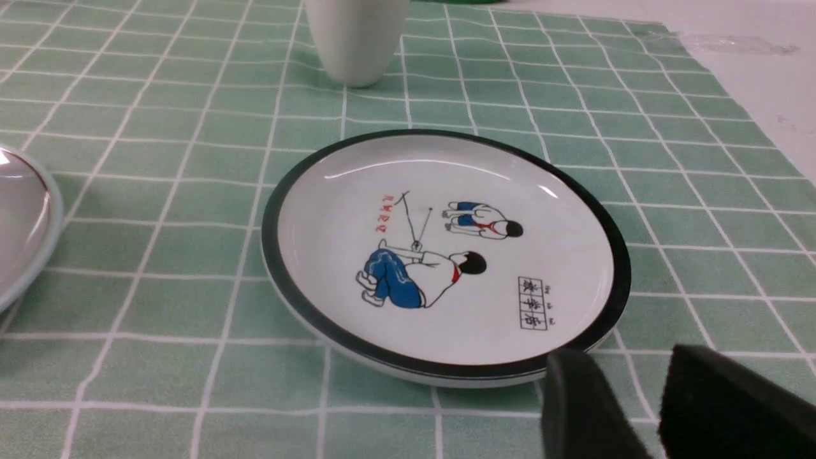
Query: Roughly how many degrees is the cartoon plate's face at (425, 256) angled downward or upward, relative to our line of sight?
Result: Up by 45 deg.
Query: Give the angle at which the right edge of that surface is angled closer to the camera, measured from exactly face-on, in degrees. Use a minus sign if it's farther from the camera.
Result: -9
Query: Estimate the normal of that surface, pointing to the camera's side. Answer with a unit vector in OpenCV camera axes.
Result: (0.09, -0.73, -0.67)
